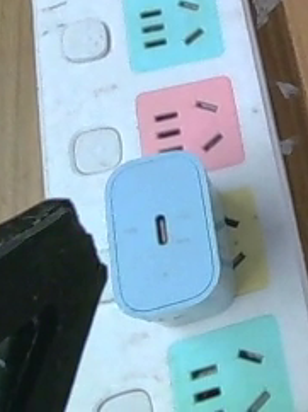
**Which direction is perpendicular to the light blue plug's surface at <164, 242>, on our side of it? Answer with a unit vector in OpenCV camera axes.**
(-0.20, -0.20, -0.96)

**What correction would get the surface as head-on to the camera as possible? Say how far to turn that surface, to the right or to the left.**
turn it to the right by 11°

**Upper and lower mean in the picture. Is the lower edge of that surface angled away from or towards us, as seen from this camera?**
towards us

